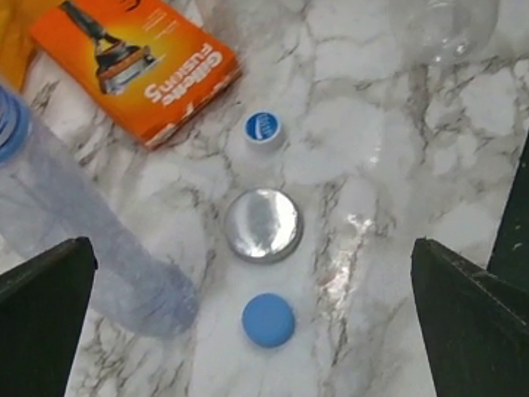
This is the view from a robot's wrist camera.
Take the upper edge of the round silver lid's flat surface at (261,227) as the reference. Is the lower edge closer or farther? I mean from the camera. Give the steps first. Normal (right, down, forward): x=-0.14, y=-0.41, z=-0.90
Result: closer
